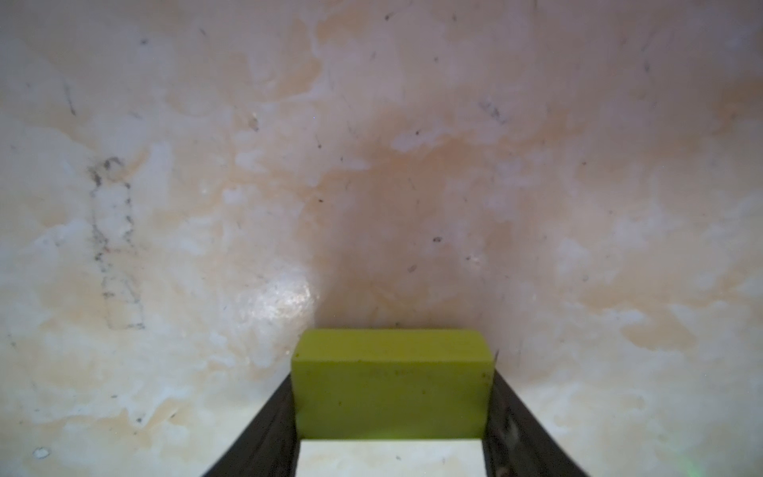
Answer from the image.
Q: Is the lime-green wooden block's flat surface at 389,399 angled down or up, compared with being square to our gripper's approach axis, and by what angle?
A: 14° up.
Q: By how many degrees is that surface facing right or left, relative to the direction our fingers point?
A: 1° right.
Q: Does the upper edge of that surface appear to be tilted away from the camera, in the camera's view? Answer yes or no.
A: No.
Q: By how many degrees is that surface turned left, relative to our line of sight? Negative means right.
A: -2
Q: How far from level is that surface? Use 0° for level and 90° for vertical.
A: 4°.
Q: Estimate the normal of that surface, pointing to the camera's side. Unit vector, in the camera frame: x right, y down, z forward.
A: [0.00, 0.24, -0.97]
